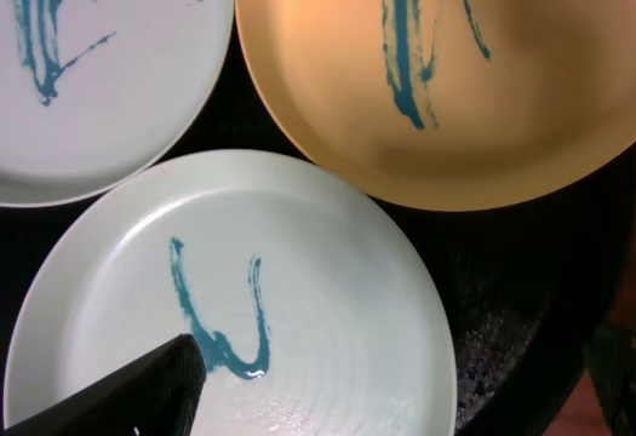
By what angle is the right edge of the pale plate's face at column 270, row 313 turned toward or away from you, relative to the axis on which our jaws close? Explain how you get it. Normal (right, down, forward): [-0.23, -0.04, -0.97]
Line between the fingertips: [0.99, 0.01, -0.17]
Result: Toward me by 3°.
